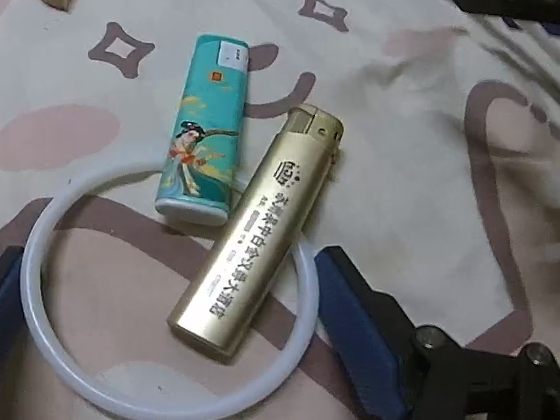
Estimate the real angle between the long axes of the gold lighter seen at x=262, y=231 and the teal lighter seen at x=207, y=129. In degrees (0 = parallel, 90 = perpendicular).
24°
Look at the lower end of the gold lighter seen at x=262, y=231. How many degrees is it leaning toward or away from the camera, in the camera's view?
toward by 24°
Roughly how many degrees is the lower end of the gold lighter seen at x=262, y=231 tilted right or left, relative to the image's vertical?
left by 28°
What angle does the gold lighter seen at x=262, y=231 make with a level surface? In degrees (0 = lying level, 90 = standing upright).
5°
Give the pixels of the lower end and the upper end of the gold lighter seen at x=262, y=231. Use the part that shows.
x=194, y=347 and x=322, y=110
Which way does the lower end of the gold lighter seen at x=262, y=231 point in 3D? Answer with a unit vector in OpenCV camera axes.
[-0.41, 0.81, -0.42]
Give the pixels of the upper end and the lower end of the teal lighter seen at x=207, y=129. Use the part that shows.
x=221, y=36 and x=193, y=222
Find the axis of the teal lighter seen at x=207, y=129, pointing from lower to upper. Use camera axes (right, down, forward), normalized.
[0.02, -0.85, 0.52]
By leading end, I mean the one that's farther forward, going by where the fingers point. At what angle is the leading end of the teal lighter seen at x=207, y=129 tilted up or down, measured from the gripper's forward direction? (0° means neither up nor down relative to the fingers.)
up by 35°
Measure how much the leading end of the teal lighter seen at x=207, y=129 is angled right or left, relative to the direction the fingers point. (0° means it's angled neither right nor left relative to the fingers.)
right by 12°
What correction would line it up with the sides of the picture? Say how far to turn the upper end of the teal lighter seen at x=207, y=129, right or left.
turn it left by 9°
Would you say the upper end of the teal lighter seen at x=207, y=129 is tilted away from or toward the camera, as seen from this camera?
away
